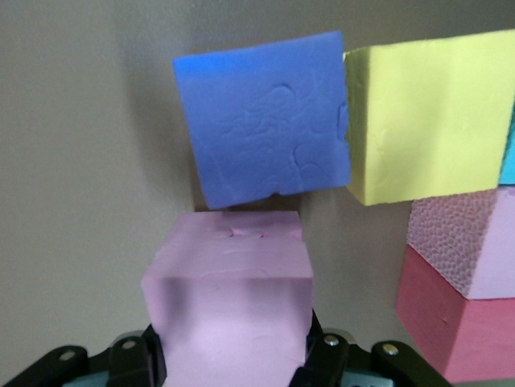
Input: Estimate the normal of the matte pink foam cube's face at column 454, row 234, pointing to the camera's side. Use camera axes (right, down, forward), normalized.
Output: (-1.00, 0.06, -0.06)
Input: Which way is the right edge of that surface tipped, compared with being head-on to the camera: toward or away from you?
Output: Toward
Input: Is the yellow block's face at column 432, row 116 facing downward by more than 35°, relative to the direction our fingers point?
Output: No
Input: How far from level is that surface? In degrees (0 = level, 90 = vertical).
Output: 1°
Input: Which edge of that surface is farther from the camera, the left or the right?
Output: Right
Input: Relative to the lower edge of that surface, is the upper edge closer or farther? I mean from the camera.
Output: Closer
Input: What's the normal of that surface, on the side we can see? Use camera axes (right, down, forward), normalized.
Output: (0.07, 0.38, -0.92)
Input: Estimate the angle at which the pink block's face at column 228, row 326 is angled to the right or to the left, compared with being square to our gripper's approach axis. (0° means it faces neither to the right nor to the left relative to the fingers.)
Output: Left by 1°
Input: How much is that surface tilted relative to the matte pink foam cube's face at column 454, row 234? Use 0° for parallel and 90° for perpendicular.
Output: 86°
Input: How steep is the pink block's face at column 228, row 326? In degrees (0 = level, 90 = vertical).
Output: 5°
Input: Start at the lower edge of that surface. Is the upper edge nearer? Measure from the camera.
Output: Yes
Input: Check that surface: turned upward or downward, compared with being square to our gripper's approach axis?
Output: Down
